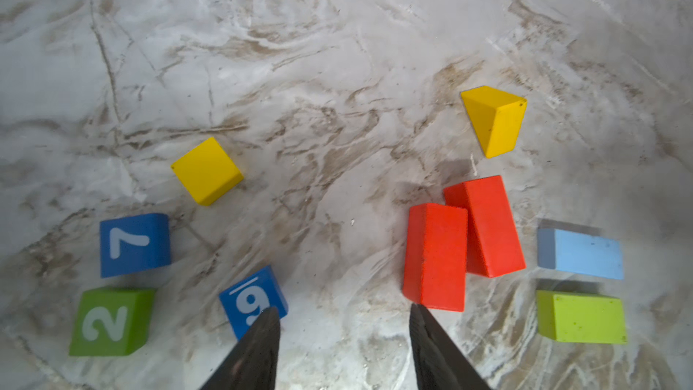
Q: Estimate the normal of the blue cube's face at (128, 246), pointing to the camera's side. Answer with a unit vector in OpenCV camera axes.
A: [0.16, -0.14, -0.98]
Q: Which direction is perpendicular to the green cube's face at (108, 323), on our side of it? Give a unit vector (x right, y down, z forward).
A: [0.15, -0.16, -0.98]
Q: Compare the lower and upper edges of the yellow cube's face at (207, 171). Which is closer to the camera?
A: Lower
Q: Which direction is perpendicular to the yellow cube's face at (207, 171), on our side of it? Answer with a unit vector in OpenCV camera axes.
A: [0.15, -0.15, -0.98]
